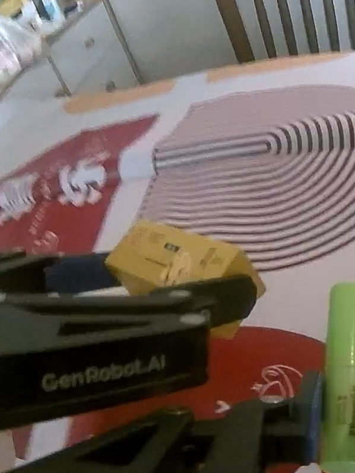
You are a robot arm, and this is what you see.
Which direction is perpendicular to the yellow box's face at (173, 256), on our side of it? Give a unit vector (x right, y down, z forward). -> x=-0.37, y=-0.61, z=-0.70
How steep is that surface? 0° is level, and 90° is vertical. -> 3 degrees
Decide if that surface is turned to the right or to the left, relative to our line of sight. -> to the left
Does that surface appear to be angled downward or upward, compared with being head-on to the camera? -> upward
